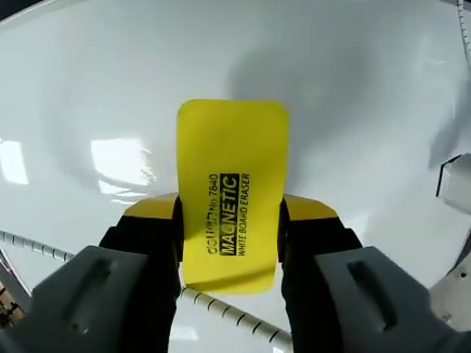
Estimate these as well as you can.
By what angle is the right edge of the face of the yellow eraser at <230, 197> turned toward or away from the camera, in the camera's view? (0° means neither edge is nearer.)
0 degrees.
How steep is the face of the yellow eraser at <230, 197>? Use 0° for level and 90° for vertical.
6 degrees.
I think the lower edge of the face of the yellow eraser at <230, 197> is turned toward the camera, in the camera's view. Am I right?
No.
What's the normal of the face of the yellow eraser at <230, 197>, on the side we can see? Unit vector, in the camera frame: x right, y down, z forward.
[0.02, 0.28, -0.96]
